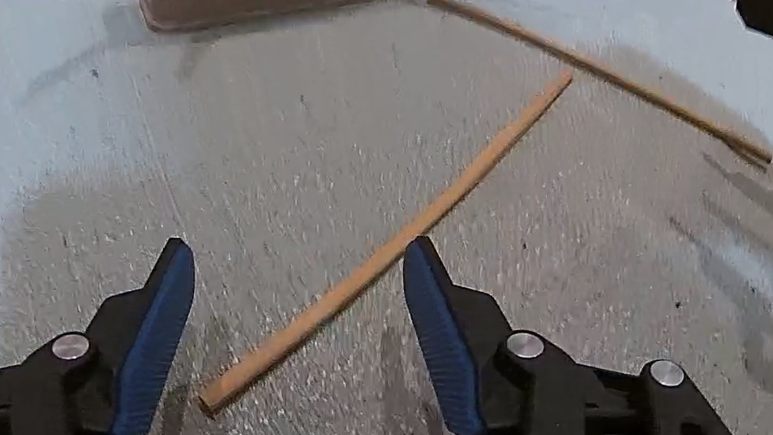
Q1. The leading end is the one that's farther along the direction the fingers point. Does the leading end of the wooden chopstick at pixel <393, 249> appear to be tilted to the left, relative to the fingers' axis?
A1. no

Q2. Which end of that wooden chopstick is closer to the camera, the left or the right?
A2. the left end

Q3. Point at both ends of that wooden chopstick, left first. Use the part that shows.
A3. <200, 405> and <569, 72>

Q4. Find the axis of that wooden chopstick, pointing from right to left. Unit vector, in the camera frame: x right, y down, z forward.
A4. (-0.63, 0.53, -0.57)

